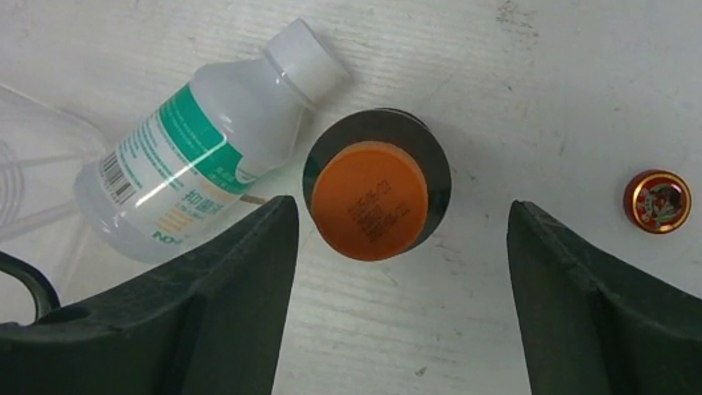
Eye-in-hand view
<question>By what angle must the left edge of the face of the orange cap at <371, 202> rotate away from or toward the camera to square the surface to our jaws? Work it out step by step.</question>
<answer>Normal (right, down, forward): x=-0.09, y=0.15, z=-0.98
Line between the fingertips: x=1.00, y=0.01, z=-0.10
Result: Turn it 1° away from the camera</answer>
